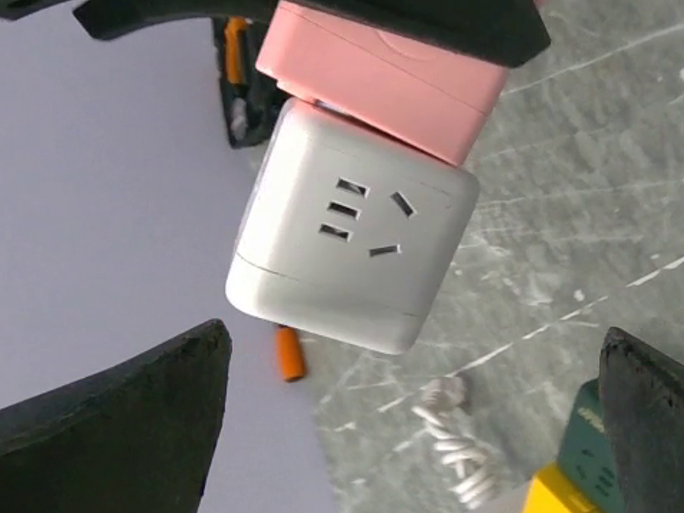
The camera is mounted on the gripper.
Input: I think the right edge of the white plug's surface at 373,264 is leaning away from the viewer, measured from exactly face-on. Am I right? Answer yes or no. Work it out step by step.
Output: Normal (right, down, forward): (0.12, 0.33, -0.94)
Result: yes
